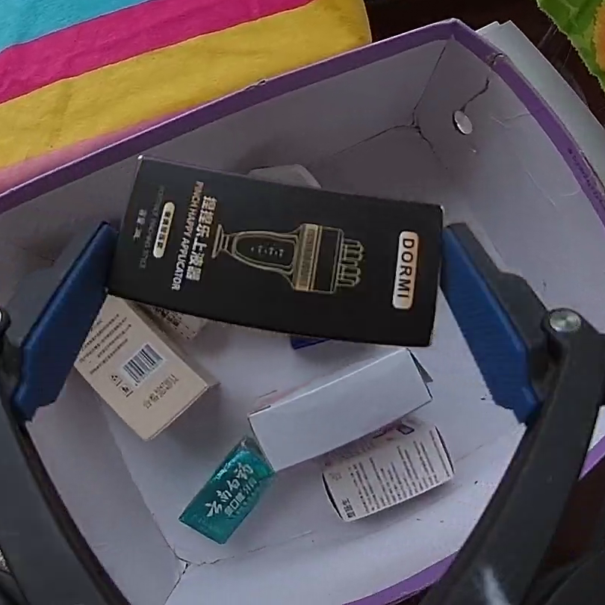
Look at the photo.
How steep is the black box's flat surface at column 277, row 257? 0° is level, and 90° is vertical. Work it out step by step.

Normal (right, down, forward): [0.07, -0.07, -1.00]
Up: [0.02, -0.12, -0.99]
Result: 4°

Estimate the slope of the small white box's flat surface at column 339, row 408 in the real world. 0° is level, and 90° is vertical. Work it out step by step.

Normal (right, down, forward): [0.04, -0.09, -0.99]
Up: [0.02, -0.12, -0.99]
Result: 2°

